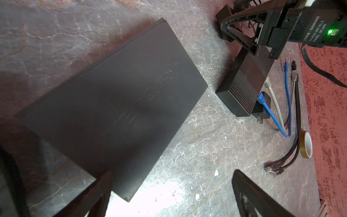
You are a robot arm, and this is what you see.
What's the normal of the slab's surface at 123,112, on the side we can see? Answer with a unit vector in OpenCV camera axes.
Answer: [0.54, -0.10, -0.84]
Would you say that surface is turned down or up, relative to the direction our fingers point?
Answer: up
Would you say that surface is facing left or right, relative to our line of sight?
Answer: right
